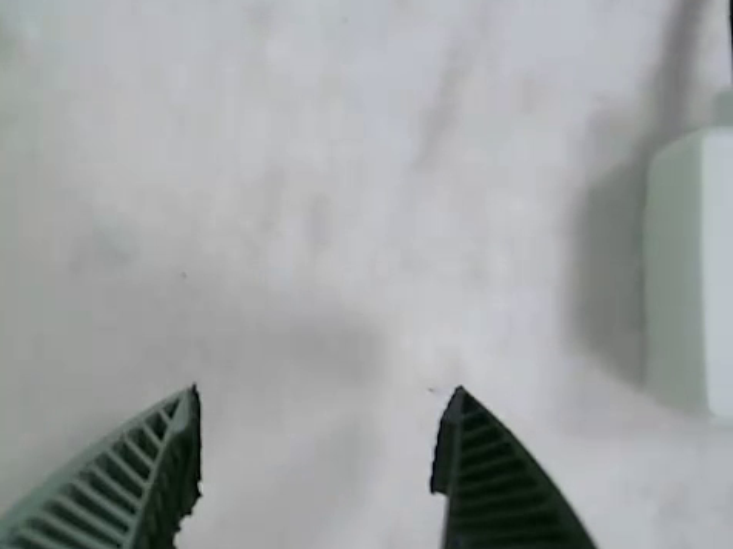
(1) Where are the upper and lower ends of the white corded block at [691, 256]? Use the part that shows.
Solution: [695, 95] and [686, 414]
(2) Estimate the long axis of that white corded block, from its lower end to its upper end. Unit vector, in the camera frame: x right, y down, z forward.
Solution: (0.01, -1.00, -0.04)
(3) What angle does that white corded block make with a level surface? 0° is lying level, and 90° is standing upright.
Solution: 4 degrees
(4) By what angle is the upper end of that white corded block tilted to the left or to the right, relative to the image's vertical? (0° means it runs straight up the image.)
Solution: right by 2 degrees
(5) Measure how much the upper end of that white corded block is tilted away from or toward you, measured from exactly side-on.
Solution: toward by 1 degree
